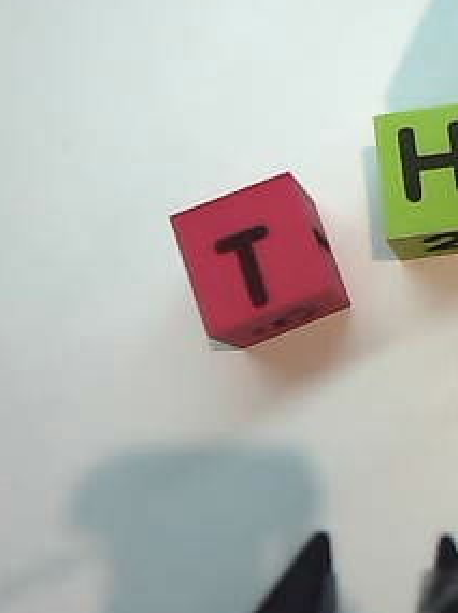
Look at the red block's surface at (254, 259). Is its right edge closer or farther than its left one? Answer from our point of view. Closer
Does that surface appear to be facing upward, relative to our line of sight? Yep
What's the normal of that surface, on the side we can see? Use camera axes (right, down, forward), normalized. [-0.26, -0.15, -0.96]
